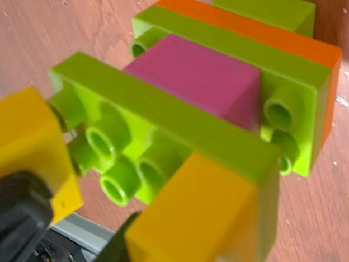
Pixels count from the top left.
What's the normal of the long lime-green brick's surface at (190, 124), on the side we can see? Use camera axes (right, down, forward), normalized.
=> [-0.12, -0.66, -0.74]
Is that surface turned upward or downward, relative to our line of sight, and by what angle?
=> 42 degrees upward
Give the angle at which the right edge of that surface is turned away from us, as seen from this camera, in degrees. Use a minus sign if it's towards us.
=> -7
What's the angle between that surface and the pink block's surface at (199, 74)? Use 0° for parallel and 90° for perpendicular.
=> 3 degrees
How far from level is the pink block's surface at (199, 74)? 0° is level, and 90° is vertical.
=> 86 degrees
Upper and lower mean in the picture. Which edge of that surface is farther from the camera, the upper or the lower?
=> the upper edge
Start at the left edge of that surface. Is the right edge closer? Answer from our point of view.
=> yep
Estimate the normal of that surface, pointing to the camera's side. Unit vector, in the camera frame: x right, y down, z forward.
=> [-0.14, -0.63, -0.76]
